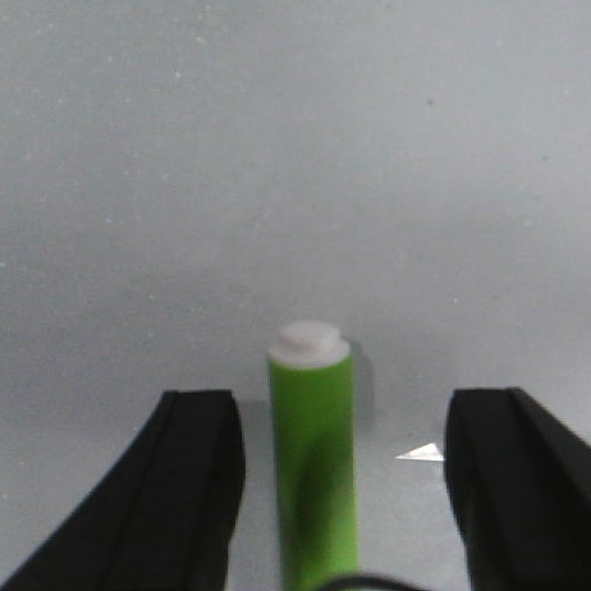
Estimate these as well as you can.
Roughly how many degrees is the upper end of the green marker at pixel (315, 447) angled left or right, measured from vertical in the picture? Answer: 3 degrees left
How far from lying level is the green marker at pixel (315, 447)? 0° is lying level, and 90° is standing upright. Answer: 1 degree
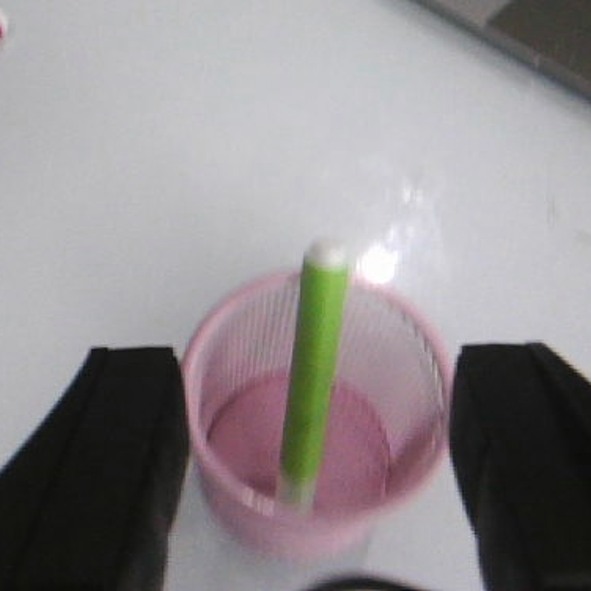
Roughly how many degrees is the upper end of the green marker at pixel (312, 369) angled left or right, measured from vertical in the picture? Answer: 8 degrees right
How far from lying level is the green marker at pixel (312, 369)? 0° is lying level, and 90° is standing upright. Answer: 55 degrees
